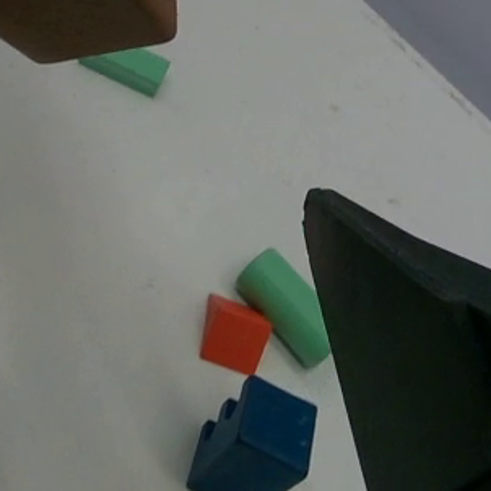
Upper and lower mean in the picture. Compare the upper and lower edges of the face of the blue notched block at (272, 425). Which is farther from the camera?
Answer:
the upper edge
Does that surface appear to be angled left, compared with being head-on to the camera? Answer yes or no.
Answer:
no
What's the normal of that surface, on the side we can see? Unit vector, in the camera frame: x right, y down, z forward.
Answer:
[0.36, -0.52, -0.78]
